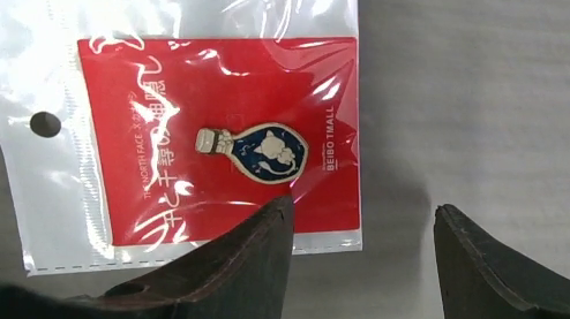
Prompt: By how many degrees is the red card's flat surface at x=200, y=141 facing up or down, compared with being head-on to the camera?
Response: 7° down

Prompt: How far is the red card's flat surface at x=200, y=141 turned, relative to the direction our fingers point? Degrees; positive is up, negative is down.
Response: 41

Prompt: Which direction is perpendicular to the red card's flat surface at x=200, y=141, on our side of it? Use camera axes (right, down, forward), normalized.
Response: [-0.03, 0.16, -0.99]

